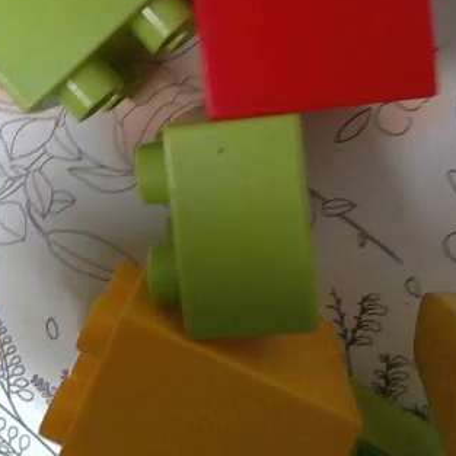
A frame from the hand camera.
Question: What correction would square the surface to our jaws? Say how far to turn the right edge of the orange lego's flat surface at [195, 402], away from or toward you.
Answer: turn it away from me by 4°

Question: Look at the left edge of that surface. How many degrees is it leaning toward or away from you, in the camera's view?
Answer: away by 5°

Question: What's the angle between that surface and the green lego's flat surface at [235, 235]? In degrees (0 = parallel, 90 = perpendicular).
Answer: 2°

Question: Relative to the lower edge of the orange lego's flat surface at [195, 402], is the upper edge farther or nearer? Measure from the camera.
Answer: nearer

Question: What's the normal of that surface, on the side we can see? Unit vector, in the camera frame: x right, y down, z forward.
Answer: x=-0.02, y=0.28, z=-0.96

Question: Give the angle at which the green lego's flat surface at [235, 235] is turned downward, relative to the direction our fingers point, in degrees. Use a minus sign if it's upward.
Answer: -21

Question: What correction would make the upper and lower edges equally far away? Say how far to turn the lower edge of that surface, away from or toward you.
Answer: turn it toward me by 17°

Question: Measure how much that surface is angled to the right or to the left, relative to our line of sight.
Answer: left by 2°

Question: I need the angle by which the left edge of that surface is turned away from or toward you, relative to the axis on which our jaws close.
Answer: away by 6°

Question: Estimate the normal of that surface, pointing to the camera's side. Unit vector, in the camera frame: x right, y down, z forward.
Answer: x=-0.05, y=0.28, z=-0.96

